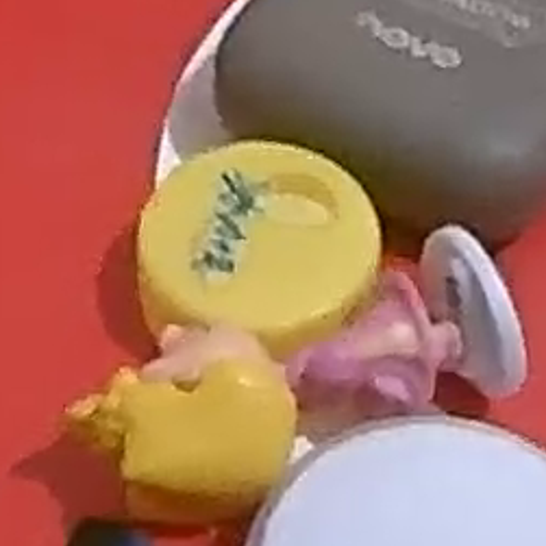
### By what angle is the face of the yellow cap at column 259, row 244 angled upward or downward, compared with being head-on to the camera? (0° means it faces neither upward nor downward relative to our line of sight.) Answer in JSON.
{"direction": "up", "degrees": 38}

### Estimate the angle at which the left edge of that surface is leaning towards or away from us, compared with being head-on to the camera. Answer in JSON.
{"direction": "away", "degrees": 2}

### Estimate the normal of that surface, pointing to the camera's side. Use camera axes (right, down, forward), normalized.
x=-0.03, y=-0.60, z=-0.80

